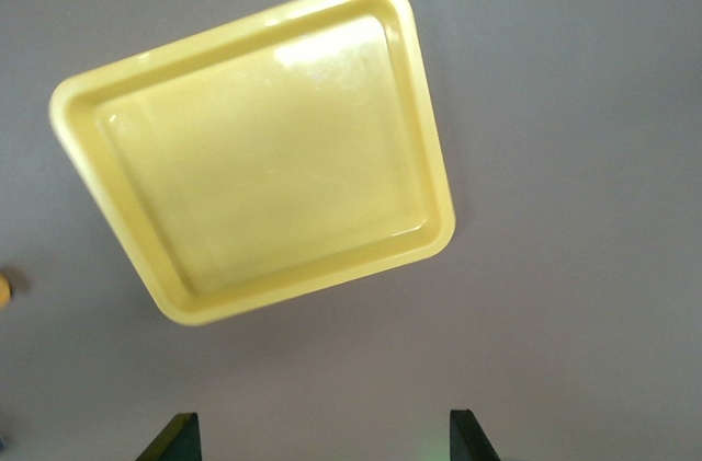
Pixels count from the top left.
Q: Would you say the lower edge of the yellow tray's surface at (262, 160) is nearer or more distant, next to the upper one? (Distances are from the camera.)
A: more distant
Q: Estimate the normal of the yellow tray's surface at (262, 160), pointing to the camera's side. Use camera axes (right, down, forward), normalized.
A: [0.05, 0.35, -0.94]
